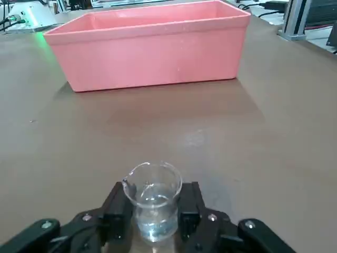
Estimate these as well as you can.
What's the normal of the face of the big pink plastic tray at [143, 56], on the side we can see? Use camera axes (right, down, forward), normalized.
(0.02, 0.67, -0.74)
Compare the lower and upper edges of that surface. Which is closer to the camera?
The upper edge.
